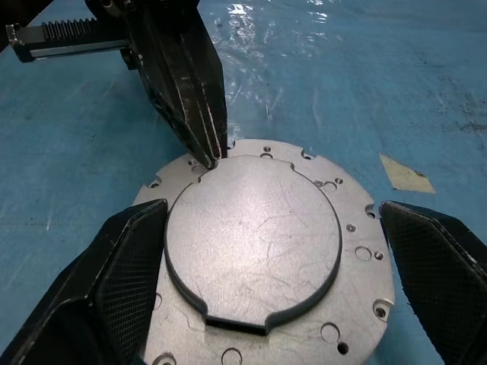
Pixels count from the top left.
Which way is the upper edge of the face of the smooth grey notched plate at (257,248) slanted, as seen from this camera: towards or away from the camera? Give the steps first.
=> Normal (right, down, forward): [-0.01, -0.66, -0.75]
Result: Away from the camera.
